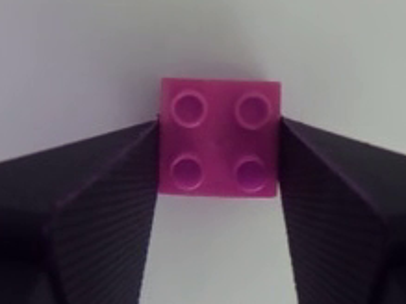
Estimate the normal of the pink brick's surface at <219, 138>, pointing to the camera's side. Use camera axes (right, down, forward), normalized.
(-0.05, 0.15, -0.99)
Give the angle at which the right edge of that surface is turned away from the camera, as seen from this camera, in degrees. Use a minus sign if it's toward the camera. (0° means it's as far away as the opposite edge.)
-1
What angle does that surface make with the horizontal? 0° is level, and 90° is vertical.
3 deg.
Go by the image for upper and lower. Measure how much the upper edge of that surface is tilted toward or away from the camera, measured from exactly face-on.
7 deg toward the camera.
